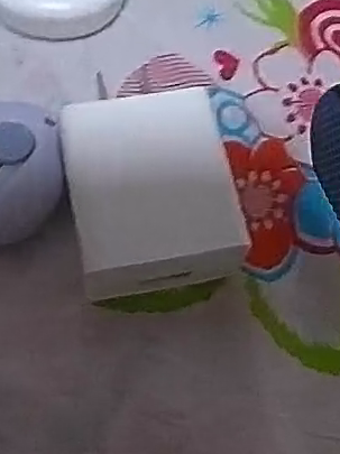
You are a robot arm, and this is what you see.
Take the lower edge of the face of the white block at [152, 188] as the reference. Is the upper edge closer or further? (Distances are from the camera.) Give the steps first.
Normal (right, down, forward): [0.10, -0.36, -0.93]
Result: further
